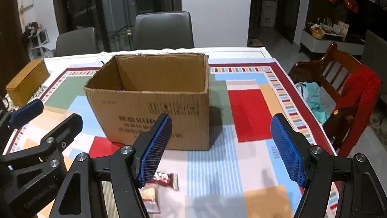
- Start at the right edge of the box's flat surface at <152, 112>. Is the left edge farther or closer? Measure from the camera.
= Farther
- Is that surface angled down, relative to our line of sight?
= Yes
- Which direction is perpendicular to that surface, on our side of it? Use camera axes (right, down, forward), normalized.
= x=-0.08, y=0.68, z=-0.73
